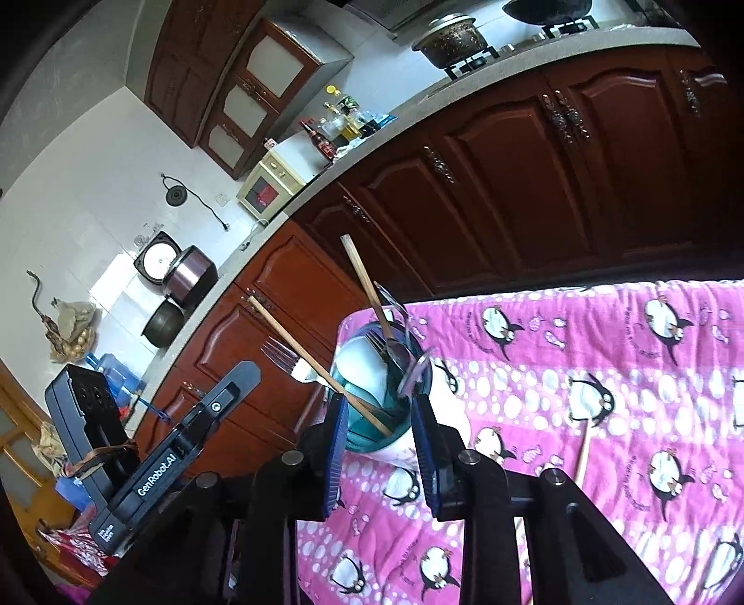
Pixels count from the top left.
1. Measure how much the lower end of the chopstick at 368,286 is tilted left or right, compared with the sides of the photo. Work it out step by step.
Ends: lower 391,339; upper 344,234
Result: 24° right.
